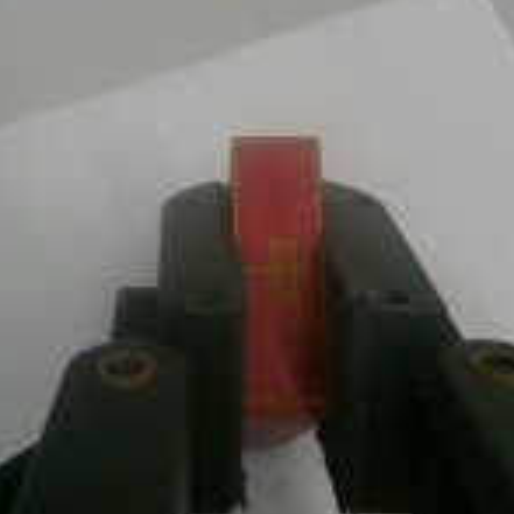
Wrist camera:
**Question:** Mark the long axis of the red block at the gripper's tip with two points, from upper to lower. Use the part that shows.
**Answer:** (272, 136) and (293, 445)

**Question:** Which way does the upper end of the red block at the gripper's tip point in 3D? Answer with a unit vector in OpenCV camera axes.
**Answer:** x=-0.05, y=-0.97, z=0.23

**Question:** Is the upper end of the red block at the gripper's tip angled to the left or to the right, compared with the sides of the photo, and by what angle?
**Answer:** 4 degrees to the left

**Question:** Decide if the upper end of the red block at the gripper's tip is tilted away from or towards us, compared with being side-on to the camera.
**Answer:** away from us

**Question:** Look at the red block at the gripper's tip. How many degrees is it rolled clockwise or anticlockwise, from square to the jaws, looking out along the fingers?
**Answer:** 3 degrees anticlockwise

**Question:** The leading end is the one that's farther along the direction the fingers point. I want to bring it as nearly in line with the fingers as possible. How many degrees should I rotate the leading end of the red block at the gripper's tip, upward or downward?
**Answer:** turn it 56 degrees downward

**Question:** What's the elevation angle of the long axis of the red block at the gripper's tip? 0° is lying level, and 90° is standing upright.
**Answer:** 5 degrees

